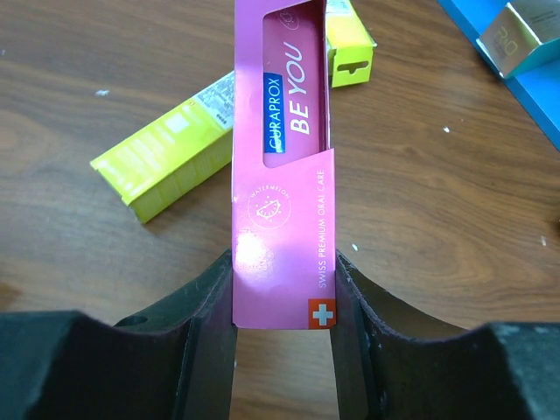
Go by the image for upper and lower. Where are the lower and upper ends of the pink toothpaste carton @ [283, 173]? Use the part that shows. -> [286, 329] and [281, 0]
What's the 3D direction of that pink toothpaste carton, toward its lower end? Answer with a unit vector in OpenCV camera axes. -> x=0.01, y=0.98, z=-0.21
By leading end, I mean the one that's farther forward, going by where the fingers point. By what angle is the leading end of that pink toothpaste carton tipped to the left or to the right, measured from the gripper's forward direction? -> left by 1 degree
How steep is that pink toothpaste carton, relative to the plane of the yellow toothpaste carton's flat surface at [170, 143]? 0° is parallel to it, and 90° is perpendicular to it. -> 9 degrees
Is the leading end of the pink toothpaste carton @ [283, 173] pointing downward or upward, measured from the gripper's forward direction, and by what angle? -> up by 28 degrees
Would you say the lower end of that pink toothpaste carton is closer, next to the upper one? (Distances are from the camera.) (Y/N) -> Y
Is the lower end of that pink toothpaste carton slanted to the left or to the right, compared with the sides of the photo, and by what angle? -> right by 1 degree
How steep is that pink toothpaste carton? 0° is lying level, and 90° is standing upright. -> 7 degrees
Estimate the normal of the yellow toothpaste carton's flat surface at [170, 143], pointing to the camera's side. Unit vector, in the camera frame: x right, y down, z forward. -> x=0.11, y=-0.37, z=-0.92
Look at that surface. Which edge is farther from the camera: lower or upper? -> upper
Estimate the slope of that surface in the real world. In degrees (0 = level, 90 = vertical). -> 4 degrees
